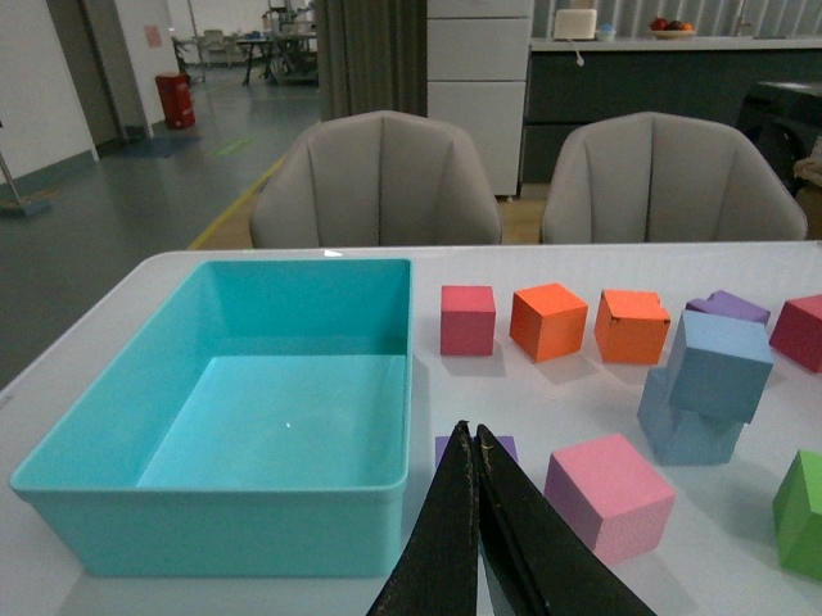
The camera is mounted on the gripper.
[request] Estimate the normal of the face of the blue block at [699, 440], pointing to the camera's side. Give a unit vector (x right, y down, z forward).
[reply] (-0.07, 0.53, -0.84)
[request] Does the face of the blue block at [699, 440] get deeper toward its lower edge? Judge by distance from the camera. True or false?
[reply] true
